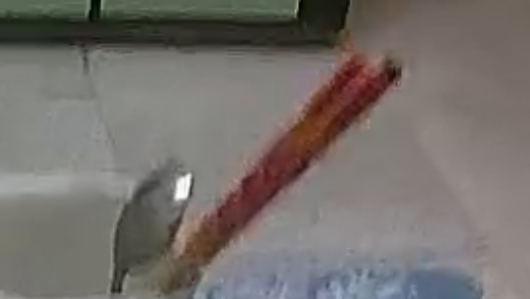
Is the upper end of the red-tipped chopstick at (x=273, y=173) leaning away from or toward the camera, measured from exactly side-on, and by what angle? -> 31° toward
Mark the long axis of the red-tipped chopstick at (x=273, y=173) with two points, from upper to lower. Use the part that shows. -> (x=389, y=53) and (x=155, y=291)
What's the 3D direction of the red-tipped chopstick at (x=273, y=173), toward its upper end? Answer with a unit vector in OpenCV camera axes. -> (0.60, -0.62, -0.50)
